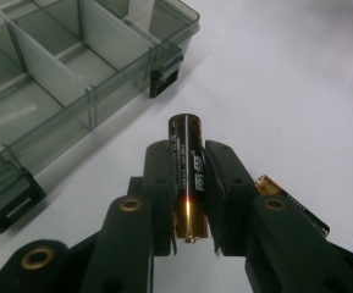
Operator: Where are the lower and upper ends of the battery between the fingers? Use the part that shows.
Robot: (192,242) and (183,113)
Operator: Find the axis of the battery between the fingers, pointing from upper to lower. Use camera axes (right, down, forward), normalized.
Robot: (0.05, 0.94, -0.34)
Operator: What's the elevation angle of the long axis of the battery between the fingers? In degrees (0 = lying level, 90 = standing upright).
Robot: 6 degrees
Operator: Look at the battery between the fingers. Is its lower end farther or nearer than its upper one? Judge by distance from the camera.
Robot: nearer
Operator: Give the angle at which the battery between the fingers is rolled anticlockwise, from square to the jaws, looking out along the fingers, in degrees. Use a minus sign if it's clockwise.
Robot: 2
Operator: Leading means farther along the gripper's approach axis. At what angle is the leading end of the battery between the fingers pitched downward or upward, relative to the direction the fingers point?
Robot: 53 degrees up
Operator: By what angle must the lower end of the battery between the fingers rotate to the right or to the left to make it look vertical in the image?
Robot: turn it 4 degrees left
